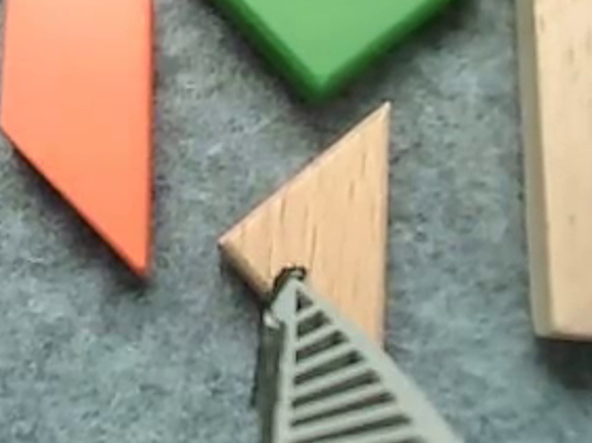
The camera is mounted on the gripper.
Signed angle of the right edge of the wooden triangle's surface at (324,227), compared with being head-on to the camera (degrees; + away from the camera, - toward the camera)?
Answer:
8
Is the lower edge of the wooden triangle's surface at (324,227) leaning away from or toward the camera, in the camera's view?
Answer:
Toward the camera.
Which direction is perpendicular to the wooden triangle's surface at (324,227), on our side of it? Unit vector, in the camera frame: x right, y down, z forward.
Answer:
[0.11, -0.19, -0.98]
